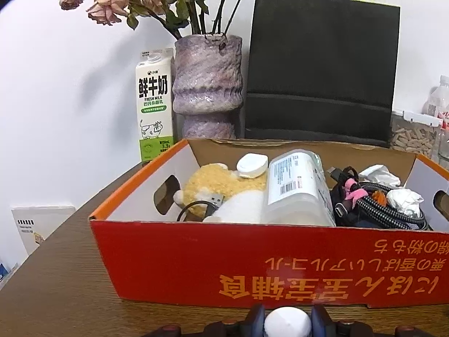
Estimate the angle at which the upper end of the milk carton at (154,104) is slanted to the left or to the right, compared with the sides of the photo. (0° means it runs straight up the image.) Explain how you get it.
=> Ends: upper (154,49); lower (159,160)
Result: Left by 3°
